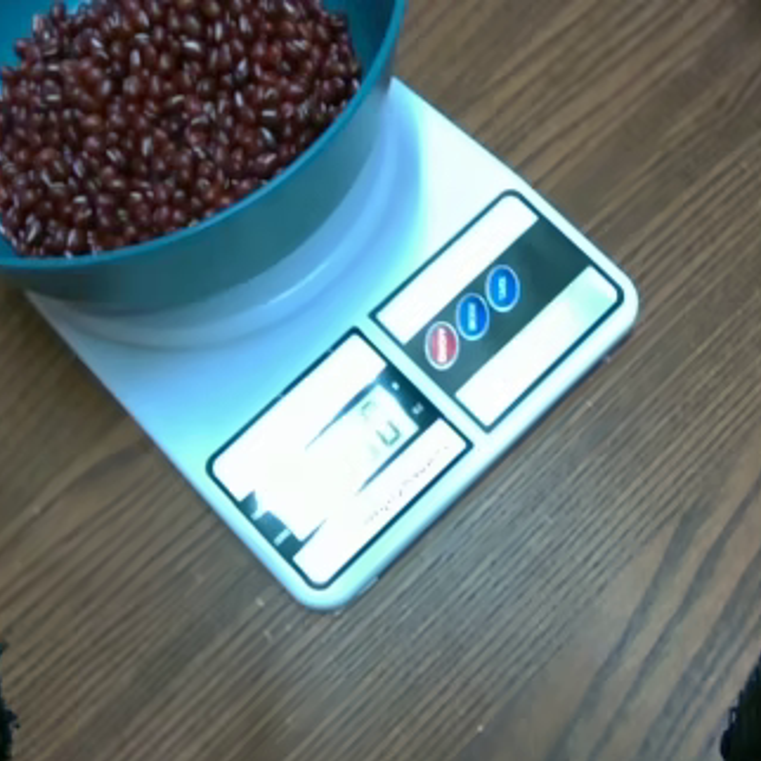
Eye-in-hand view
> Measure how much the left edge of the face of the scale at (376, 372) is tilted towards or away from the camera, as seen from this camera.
2 degrees away from the camera
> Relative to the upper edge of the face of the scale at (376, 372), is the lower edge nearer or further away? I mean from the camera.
nearer
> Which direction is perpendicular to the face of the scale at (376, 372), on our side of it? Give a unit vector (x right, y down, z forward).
x=-0.03, y=-0.28, z=-0.96
